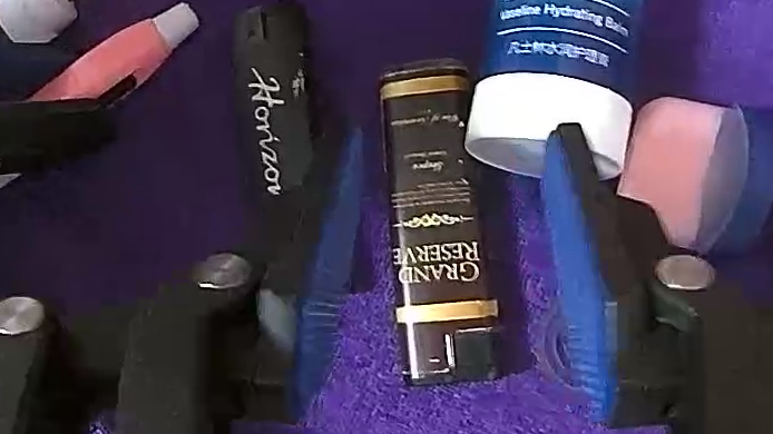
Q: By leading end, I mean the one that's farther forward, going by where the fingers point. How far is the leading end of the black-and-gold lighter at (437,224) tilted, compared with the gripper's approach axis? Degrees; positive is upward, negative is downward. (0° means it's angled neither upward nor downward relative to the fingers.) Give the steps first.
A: Ends: upper (420,62); lower (455,384)
Axis, lower to upper (right, down, forward): (-0.07, -0.98, 0.17)
Fingers: (0.09, -0.59, 0.81)
Result: 45
